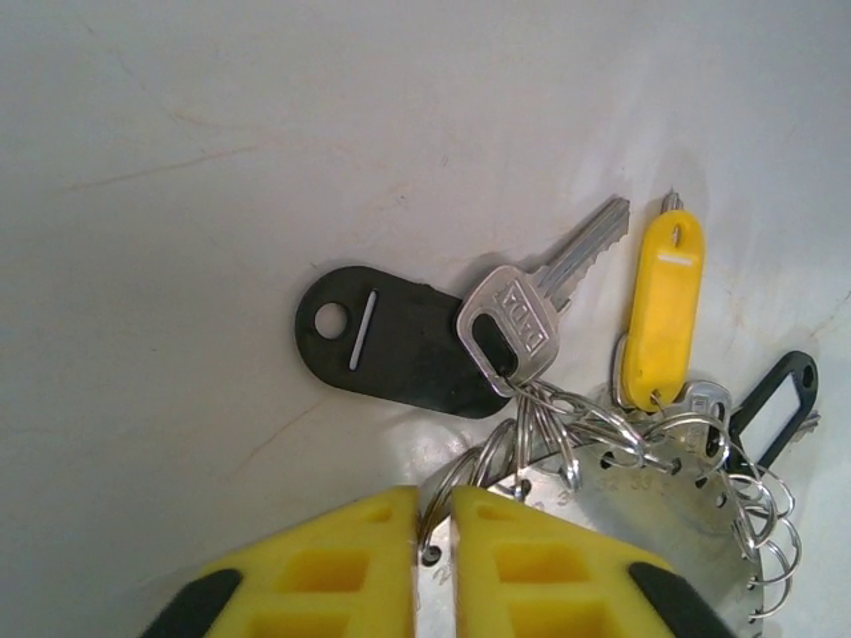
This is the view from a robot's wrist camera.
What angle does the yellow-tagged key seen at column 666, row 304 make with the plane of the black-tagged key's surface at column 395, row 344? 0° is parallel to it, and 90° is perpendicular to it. 2°
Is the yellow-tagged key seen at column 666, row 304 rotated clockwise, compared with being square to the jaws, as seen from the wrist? yes
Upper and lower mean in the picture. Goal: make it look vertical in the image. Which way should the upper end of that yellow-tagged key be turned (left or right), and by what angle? turn it left by 8°
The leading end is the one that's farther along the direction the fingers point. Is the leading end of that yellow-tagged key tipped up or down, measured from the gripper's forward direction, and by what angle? up by 67°
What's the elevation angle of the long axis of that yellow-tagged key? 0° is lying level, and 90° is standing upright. 2°
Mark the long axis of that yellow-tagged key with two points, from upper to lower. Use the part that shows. column 682, row 192 and column 650, row 412
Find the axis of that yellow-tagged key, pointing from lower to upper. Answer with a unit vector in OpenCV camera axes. x=0.12, y=-0.99, z=-0.06
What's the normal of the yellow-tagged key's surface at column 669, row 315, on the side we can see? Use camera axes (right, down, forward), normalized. x=0.40, y=0.10, z=-0.91
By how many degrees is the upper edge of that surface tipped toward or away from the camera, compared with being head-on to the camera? toward by 8°
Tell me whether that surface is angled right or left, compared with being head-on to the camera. right
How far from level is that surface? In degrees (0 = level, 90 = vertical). 4°
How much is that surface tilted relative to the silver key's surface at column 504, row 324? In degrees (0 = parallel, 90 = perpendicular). 12°
